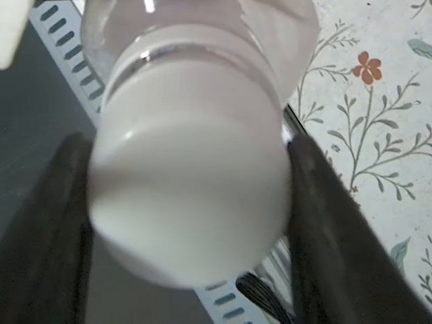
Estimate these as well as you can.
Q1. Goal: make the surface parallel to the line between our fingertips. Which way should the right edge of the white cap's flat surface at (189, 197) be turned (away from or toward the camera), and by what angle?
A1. 0 deg

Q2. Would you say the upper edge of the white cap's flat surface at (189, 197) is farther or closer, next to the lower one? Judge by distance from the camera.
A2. Closer

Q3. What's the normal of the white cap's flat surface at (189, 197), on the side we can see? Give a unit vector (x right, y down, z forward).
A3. [0.04, 0.58, -0.81]

